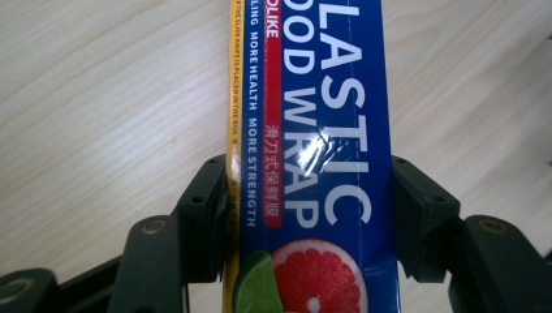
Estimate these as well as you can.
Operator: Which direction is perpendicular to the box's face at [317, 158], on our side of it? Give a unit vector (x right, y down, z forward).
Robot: x=0.09, y=-0.23, z=-0.97
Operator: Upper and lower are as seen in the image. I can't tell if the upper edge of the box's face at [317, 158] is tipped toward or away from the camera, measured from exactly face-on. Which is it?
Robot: away
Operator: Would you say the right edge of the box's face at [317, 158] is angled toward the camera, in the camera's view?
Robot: nope
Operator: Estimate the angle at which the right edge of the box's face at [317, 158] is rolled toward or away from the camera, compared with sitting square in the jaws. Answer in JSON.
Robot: {"direction": "away", "degrees": 5}
